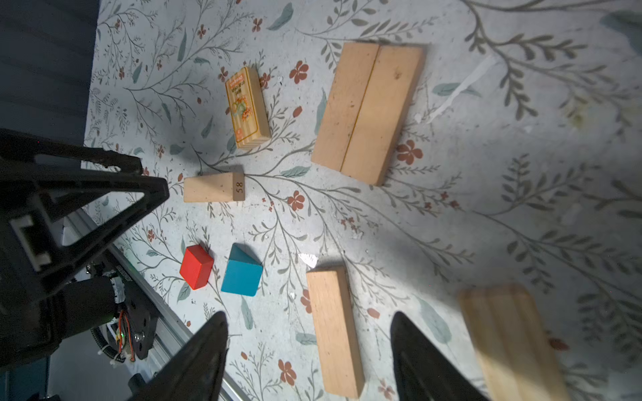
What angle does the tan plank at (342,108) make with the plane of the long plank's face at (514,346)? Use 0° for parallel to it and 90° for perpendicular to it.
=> 0°
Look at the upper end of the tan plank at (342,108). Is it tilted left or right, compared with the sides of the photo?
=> right
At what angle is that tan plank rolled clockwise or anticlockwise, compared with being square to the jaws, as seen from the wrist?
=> 18° clockwise
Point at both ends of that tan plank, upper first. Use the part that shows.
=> (362,39) and (324,166)
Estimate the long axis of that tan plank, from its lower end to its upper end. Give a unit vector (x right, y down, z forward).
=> x=0.30, y=-0.94, z=-0.18
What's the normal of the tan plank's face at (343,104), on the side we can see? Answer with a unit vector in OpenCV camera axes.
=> x=-0.47, y=0.01, z=-0.88
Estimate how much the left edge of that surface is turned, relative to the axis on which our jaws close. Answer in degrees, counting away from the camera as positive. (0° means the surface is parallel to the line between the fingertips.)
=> 31
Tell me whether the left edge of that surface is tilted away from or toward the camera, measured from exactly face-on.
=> away from the camera
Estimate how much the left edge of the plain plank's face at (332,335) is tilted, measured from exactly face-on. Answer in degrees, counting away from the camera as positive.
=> 28
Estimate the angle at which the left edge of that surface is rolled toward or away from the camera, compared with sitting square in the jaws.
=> 30° away from the camera
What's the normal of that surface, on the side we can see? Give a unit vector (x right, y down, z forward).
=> x=-0.45, y=0.02, z=-0.89
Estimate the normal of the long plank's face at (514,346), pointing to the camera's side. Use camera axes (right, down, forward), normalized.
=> x=-0.46, y=0.01, z=-0.89
